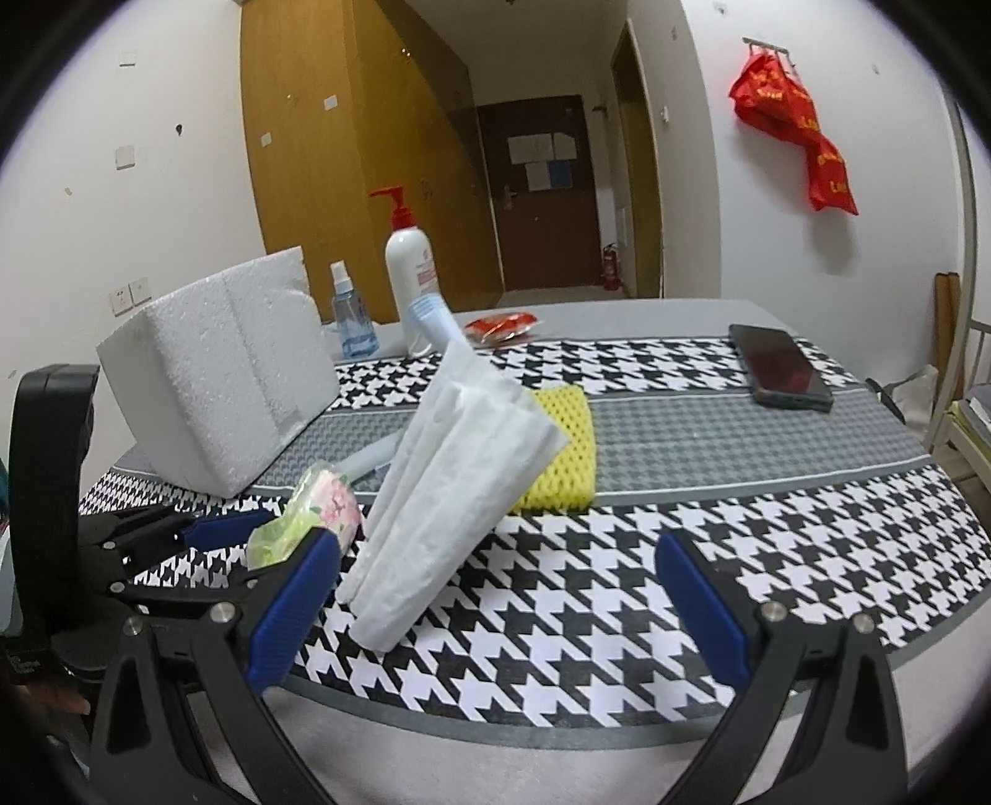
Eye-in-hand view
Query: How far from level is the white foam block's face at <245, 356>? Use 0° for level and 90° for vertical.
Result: 90°
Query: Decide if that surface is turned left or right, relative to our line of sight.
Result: right
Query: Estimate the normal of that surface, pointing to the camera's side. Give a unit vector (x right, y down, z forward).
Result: [0.96, -0.01, -0.27]
